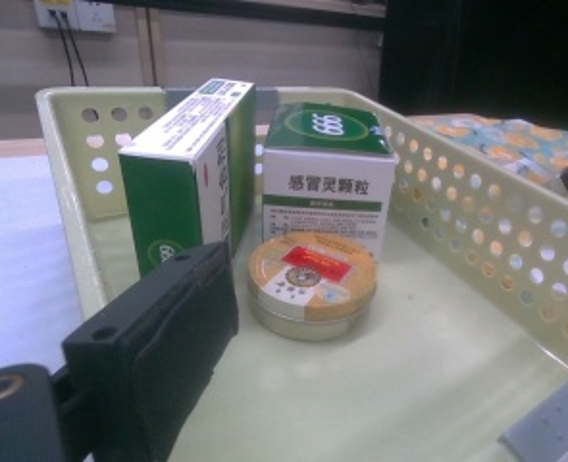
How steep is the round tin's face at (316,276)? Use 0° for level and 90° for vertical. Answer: 0 deg
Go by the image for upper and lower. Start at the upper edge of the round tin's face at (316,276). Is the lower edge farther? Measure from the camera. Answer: no
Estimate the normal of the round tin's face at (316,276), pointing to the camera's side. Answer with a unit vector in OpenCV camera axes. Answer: x=0.03, y=-0.83, z=-0.56
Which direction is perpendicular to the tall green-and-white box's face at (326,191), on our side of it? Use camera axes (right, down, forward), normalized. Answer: x=-0.03, y=0.53, z=-0.85
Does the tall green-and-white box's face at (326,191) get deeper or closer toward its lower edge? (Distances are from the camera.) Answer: deeper
